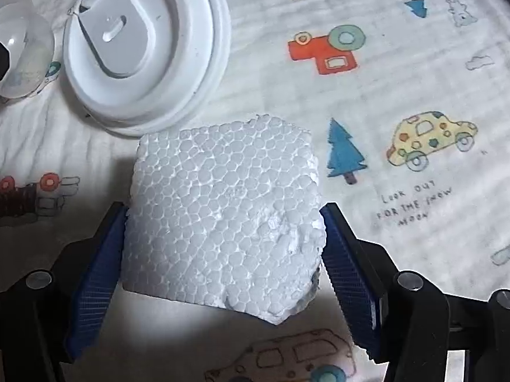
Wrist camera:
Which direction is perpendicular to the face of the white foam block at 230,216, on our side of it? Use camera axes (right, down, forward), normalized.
(-0.12, -0.32, -0.94)
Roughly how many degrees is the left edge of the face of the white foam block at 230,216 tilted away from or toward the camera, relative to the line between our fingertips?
Away by 12 deg.
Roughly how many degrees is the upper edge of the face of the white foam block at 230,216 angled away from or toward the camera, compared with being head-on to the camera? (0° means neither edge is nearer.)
Away by 15 deg.
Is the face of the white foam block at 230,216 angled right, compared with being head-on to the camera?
No.
